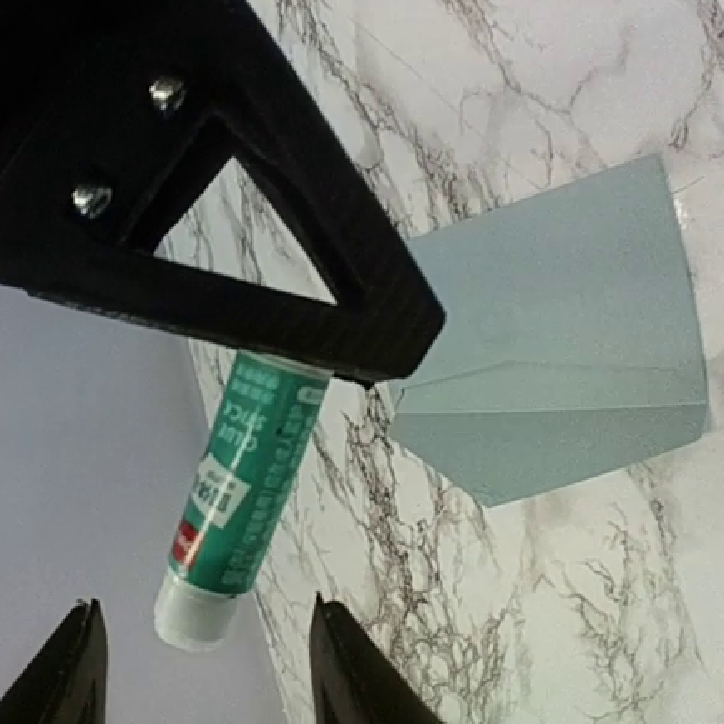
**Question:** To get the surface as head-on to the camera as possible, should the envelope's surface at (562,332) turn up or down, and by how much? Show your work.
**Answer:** Normal (right, down, forward): (-0.75, 0.23, -0.62)
Result: turn it 13° up

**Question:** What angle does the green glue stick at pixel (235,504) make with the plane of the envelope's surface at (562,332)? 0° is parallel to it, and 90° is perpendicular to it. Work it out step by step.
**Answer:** Ends: upper (281,357); lower (185,649)
Axis, lower to upper (right, down, forward): (0.30, -0.95, -0.04)
Other normal: (-0.75, 0.23, -0.62)
Result: 25°

